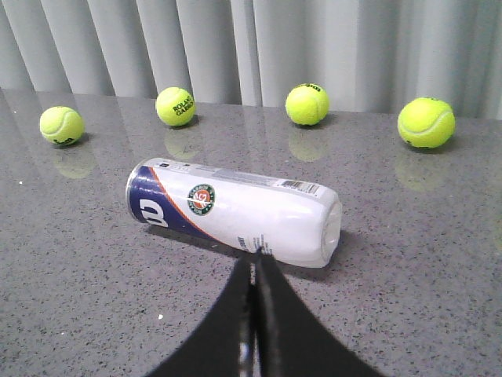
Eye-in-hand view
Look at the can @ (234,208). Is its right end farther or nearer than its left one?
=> Nearer
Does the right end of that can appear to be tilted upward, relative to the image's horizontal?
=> No
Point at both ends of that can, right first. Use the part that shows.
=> (339,233) and (127,183)
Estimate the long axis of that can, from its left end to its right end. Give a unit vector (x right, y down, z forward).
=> [0.88, 0.18, -0.44]
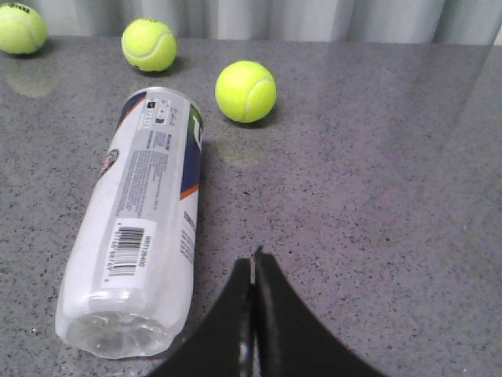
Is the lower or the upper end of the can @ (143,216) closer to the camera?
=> Lower
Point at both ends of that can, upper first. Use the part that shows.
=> (168,88) and (114,358)
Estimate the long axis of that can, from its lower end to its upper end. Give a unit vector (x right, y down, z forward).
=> [-0.04, -0.73, 0.68]
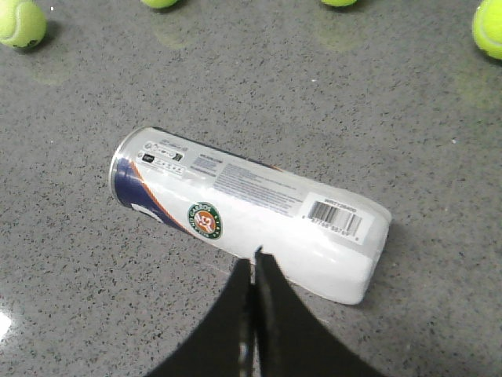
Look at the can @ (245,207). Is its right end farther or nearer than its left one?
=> Nearer
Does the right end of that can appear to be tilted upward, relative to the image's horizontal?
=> No
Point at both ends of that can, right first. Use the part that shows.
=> (378,260) and (114,154)
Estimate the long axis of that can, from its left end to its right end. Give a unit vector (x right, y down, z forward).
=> [0.88, 0.33, -0.35]
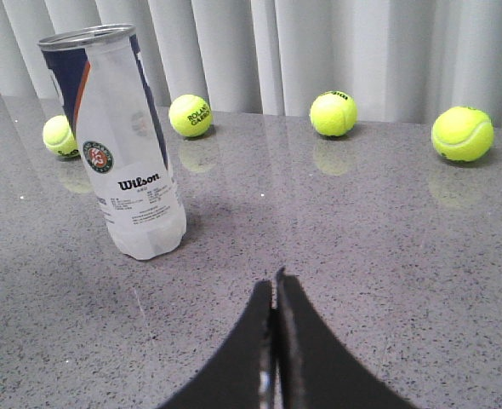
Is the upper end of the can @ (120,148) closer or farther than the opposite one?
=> Closer
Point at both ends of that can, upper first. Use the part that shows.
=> (81,28) and (155,256)
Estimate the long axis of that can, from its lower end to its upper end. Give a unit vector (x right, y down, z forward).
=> [-0.12, -0.83, -0.55]
